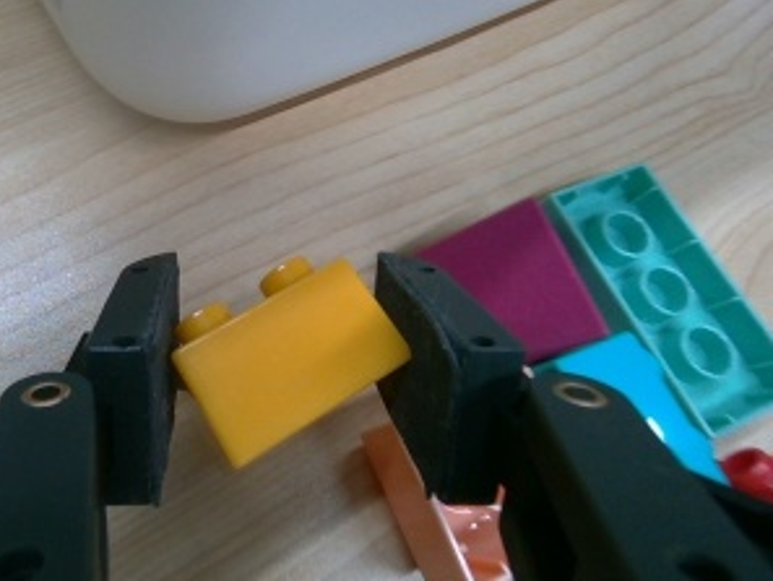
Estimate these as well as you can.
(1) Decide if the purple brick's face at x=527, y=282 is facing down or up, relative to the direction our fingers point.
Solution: Up.
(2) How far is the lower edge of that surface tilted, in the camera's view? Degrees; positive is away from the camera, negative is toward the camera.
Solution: -8
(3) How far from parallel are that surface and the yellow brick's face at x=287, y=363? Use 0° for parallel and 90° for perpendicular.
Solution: 35 degrees.
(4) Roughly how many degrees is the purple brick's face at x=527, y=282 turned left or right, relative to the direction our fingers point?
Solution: 37 degrees left.
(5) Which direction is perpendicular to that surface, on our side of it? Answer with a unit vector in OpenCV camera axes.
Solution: x=-0.31, y=-0.12, z=-0.94
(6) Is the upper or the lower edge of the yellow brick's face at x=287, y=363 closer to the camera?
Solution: The lower edge.
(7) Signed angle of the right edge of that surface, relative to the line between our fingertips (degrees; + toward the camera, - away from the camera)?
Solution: 0
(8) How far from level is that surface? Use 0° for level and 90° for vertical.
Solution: 7 degrees.
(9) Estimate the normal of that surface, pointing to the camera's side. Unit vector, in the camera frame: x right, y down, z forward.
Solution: x=0.26, y=-0.32, z=-0.91
